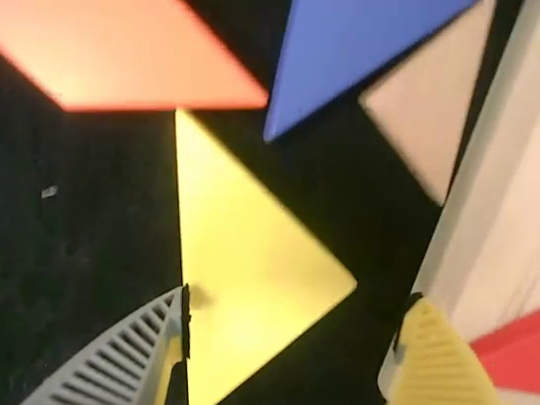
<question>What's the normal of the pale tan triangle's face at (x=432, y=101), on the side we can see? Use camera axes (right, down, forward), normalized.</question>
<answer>(0.14, 0.32, -0.94)</answer>
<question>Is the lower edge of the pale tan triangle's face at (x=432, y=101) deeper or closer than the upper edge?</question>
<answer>deeper</answer>
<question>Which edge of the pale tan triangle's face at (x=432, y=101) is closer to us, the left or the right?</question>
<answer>left</answer>
